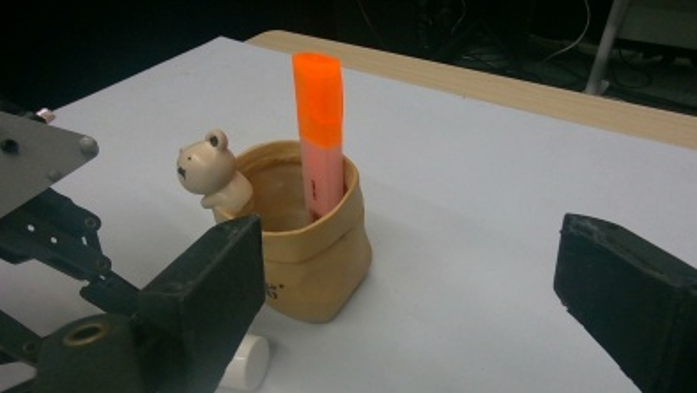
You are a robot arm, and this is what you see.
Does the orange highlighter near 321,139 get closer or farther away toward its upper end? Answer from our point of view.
Closer
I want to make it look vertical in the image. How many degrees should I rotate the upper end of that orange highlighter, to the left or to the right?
Turn it right by 1°
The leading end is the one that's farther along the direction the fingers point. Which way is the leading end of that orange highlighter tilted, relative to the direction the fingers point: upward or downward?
Down
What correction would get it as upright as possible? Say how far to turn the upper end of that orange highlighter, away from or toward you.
Turn it toward me by 7°
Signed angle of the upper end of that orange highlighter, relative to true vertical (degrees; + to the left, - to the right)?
-11
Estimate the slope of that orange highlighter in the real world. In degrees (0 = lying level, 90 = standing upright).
77°
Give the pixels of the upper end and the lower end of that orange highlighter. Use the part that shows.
320,54 and 322,220
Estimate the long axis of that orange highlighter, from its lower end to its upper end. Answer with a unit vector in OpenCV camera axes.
(0.03, -0.83, -0.55)
